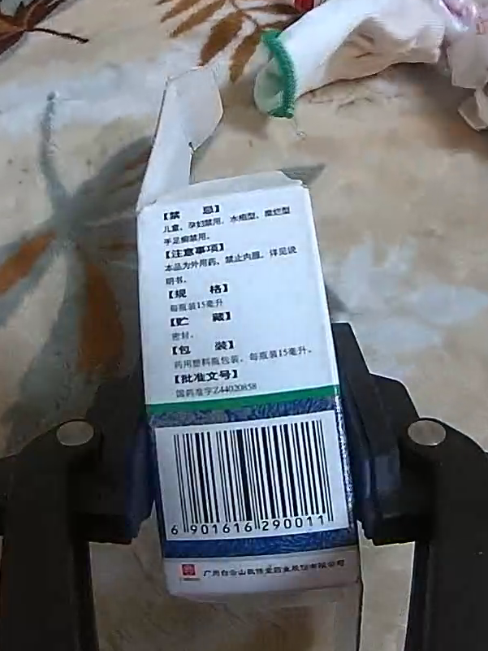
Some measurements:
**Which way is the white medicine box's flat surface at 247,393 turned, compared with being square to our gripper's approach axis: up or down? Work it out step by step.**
Normal (right, down, forward): (-0.11, -0.15, -0.98)
Fingers: (0.00, -0.48, 0.88)
Result: up

